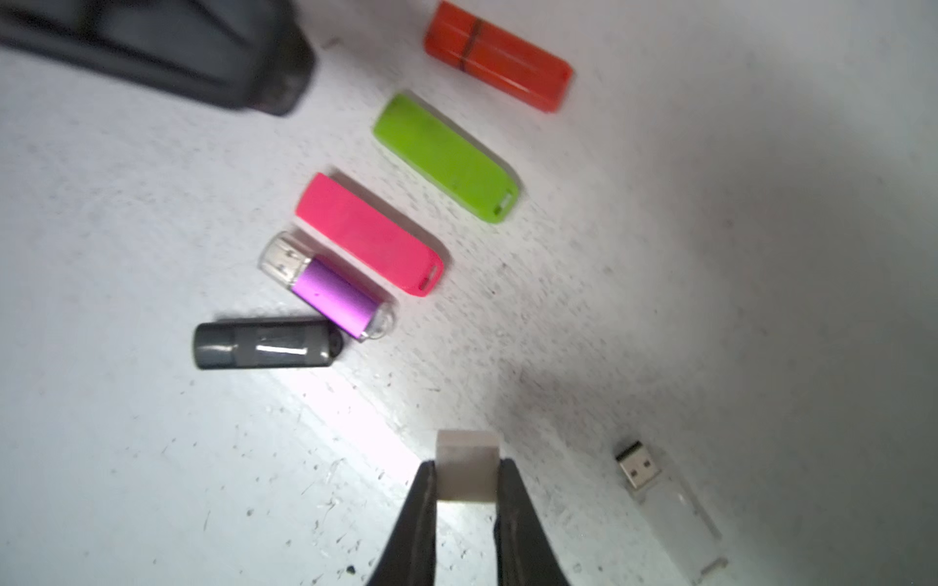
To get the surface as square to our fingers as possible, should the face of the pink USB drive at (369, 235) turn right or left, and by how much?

turn it 1 degree left

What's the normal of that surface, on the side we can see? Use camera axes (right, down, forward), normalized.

x=0.01, y=0.00, z=-1.00

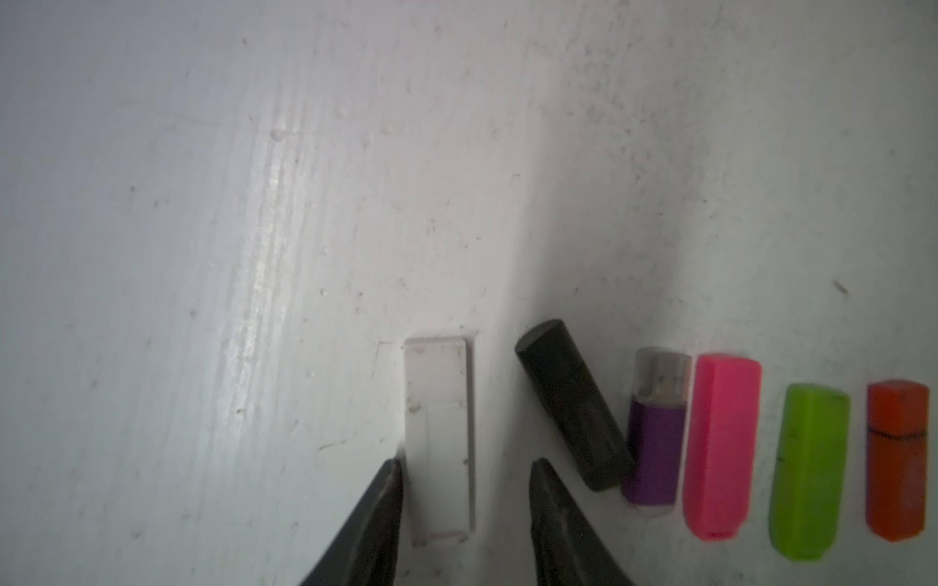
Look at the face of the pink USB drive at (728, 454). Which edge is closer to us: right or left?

left

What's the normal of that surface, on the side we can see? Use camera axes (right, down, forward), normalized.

x=0.18, y=0.05, z=-0.98

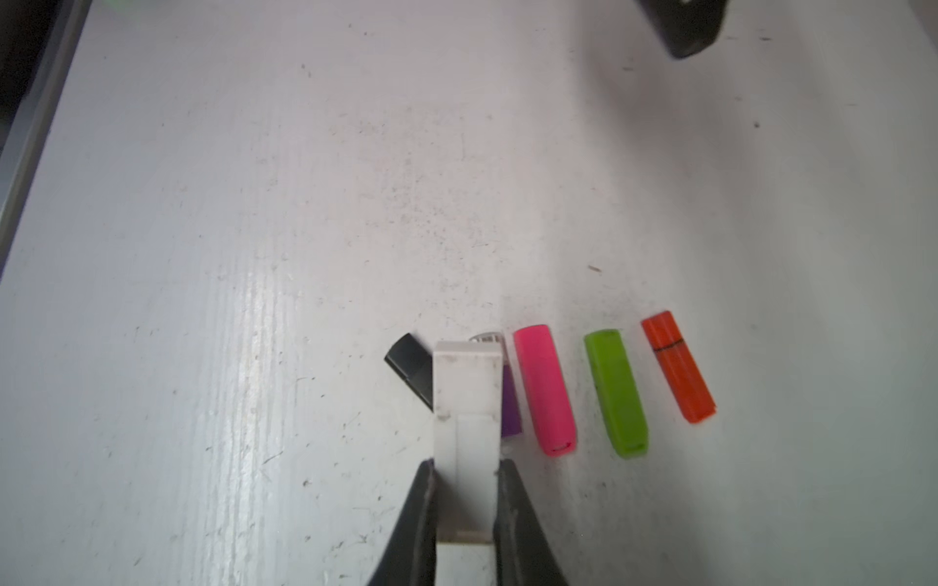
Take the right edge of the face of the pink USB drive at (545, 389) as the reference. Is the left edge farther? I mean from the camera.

nope

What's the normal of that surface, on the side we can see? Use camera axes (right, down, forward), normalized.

x=0.20, y=-0.30, z=-0.93

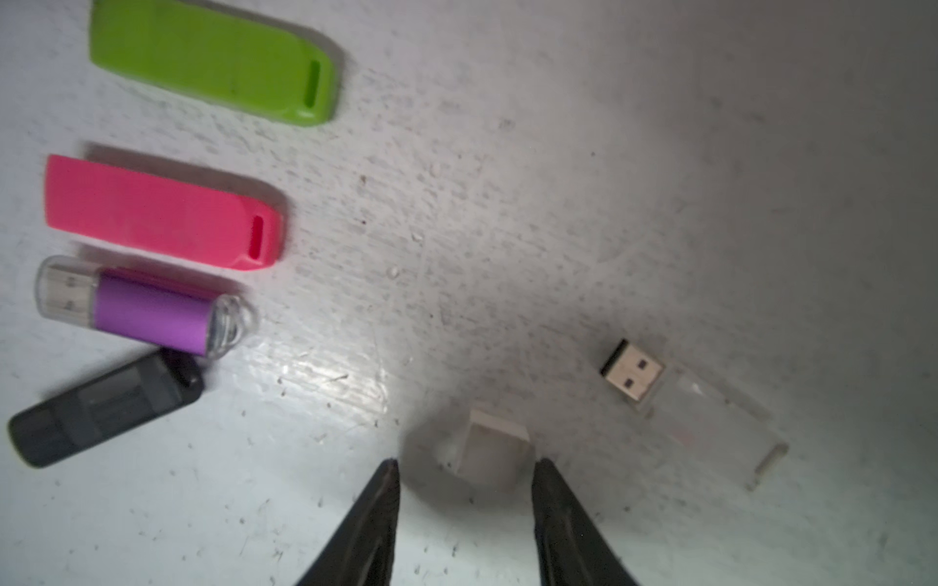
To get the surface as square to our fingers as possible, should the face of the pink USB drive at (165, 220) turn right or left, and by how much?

turn it 1 degree right

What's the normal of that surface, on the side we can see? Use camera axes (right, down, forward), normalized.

x=-0.01, y=0.14, z=-0.99

